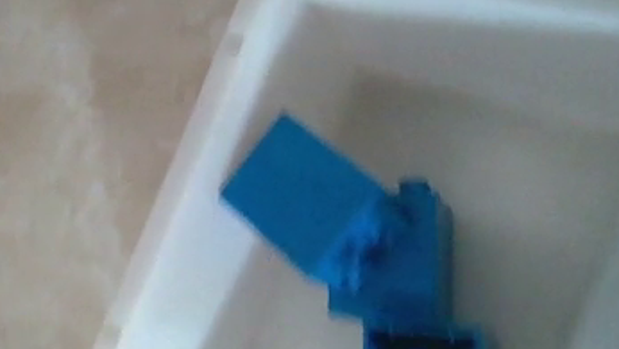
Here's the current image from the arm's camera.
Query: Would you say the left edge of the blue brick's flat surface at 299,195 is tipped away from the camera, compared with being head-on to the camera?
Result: Yes
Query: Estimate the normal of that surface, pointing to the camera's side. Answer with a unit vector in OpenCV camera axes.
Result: (-0.28, -0.24, -0.93)
